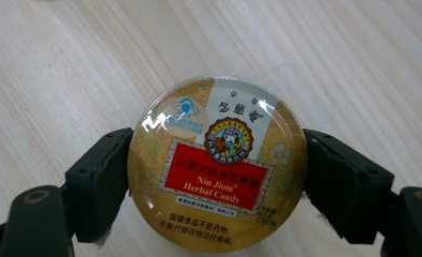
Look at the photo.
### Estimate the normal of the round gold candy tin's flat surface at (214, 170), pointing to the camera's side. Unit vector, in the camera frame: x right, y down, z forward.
(0.13, 0.14, -0.98)

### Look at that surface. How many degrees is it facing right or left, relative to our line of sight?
right by 9 degrees

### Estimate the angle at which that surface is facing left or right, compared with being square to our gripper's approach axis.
right by 4 degrees

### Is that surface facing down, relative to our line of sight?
yes

